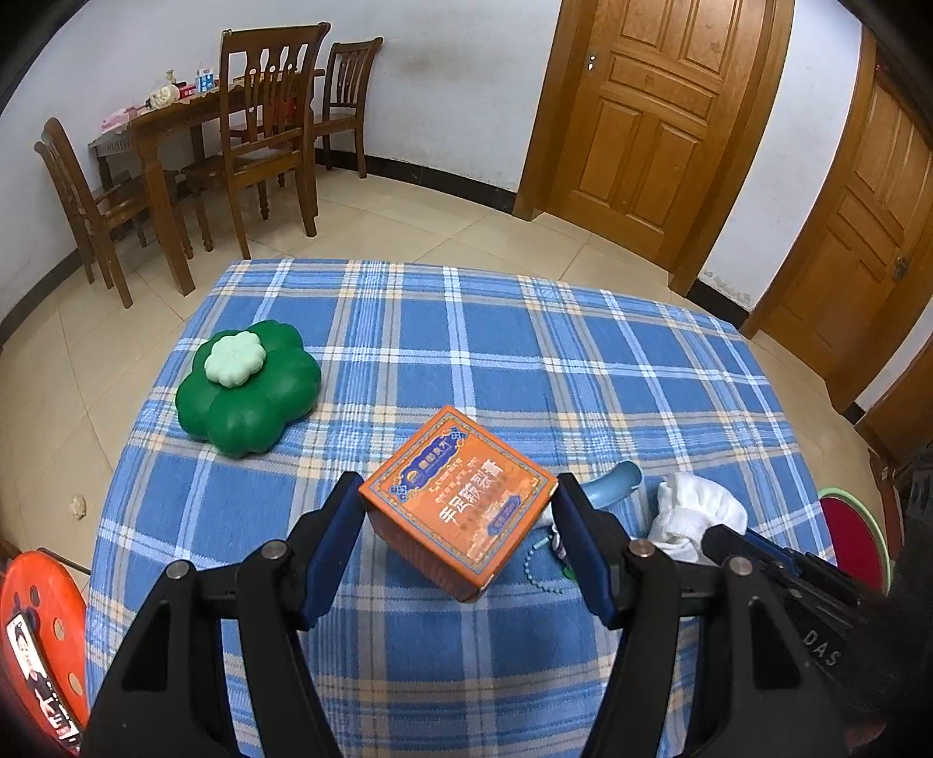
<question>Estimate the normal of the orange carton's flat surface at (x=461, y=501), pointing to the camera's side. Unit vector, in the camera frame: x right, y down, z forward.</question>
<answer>x=0.05, y=-0.64, z=-0.77</answer>
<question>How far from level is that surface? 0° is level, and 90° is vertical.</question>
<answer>5°</answer>
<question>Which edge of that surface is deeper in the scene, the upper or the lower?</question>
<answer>upper</answer>
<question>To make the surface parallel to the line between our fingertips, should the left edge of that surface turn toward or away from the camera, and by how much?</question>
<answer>turn it 2° away from the camera</answer>
